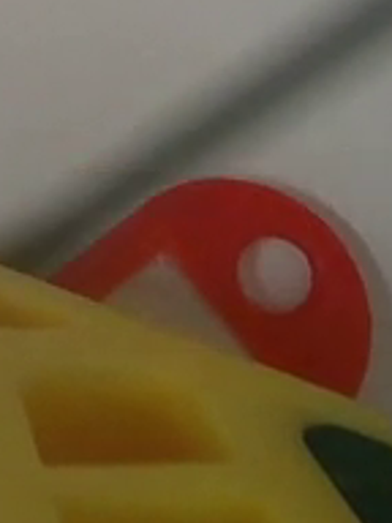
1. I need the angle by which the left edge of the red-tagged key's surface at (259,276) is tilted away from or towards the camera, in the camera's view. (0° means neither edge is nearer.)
Towards by 7 deg.
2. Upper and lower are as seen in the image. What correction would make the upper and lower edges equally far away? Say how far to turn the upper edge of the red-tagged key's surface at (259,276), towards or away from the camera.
Turn it away from the camera by 4 deg.
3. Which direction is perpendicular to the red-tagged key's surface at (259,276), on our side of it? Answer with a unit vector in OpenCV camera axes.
(0.07, 0.05, -1.00)
